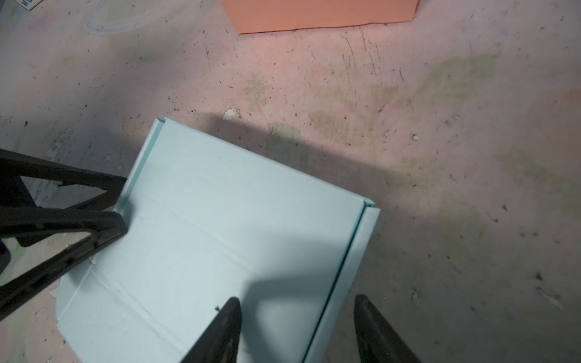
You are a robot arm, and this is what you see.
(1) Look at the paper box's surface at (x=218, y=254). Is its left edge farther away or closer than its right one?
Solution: farther away
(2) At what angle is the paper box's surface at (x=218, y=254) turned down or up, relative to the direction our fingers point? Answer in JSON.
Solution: {"direction": "up", "degrees": 41}
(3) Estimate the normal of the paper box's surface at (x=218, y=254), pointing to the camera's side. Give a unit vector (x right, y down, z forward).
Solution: [-0.31, -0.27, -0.91]
